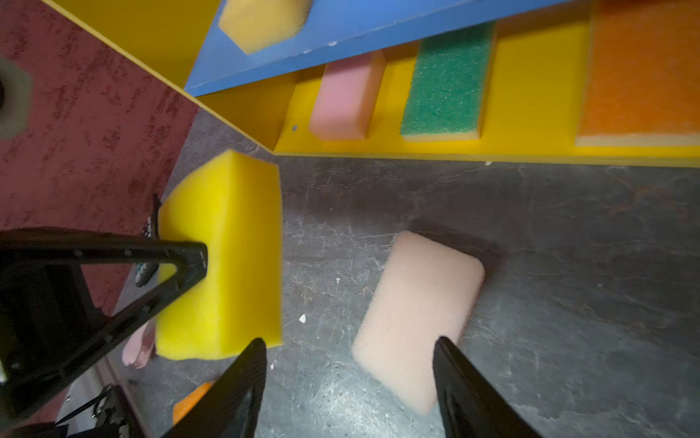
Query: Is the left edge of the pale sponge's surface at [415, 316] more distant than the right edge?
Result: yes
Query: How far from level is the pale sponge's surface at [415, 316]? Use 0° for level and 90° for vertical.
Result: 2°
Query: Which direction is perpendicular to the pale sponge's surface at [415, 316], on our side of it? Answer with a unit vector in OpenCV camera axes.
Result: (-0.53, -0.27, -0.80)
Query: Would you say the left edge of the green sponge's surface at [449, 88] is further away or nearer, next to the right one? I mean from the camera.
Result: further away
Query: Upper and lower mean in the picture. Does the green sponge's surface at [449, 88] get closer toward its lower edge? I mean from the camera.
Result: yes
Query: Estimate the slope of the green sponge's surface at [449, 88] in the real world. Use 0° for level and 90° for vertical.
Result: 2°
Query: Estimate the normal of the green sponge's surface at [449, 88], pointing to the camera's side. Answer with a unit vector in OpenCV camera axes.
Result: (-0.53, -0.26, -0.81)
